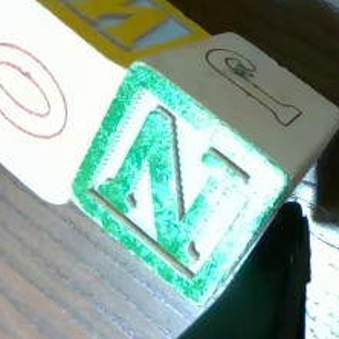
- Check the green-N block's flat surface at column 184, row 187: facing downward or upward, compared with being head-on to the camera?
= Down
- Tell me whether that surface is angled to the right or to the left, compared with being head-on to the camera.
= Left
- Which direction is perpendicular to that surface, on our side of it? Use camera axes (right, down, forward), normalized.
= (-0.53, 0.32, -0.79)
